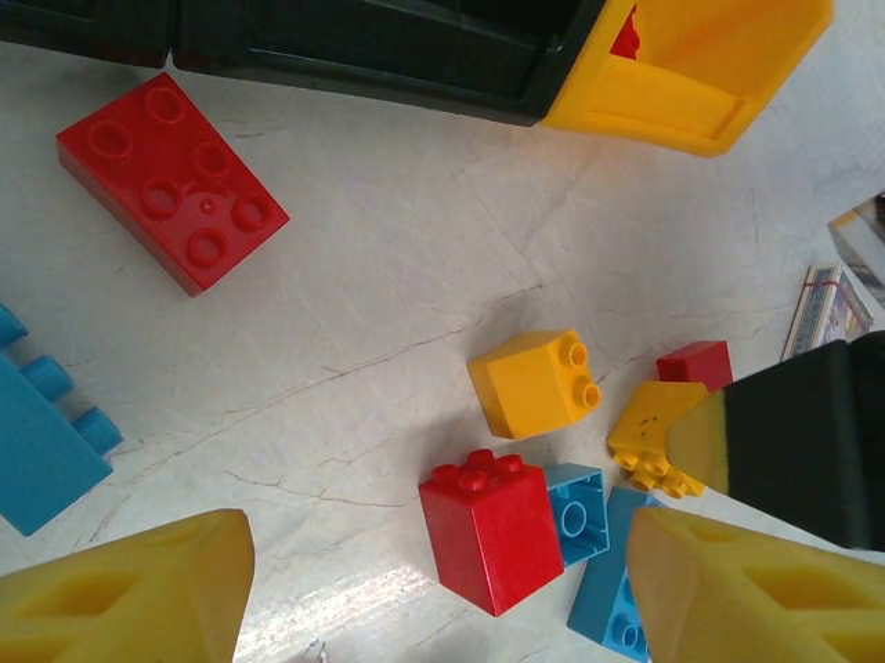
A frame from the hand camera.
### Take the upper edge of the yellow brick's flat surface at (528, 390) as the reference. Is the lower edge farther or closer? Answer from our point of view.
farther

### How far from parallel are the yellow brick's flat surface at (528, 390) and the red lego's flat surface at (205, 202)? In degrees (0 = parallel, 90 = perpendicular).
47 deg

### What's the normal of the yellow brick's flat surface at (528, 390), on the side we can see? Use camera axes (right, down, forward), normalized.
x=-0.21, y=0.23, z=-0.95

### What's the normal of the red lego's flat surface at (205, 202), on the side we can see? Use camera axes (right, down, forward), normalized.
x=0.55, y=-0.01, z=-0.84

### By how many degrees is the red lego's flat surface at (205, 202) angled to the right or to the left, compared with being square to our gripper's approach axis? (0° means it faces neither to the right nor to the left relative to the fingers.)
right by 35 deg

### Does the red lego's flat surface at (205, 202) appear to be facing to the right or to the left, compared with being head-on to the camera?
right

